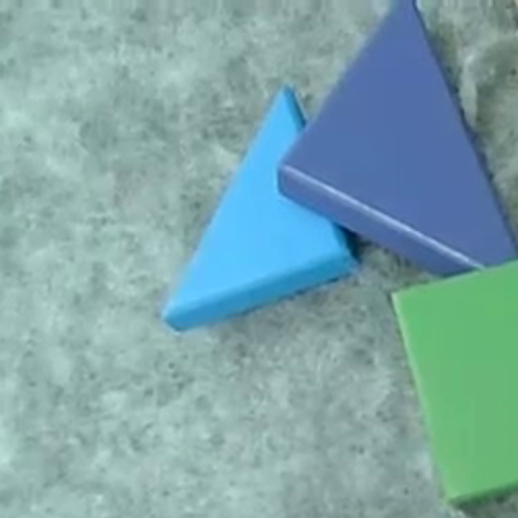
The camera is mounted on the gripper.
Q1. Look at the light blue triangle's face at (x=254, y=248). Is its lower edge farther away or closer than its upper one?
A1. closer

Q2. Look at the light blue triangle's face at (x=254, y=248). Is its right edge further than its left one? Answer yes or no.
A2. no

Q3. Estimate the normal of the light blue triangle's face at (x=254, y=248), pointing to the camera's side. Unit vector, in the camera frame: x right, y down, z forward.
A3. (-0.34, -0.46, -0.82)

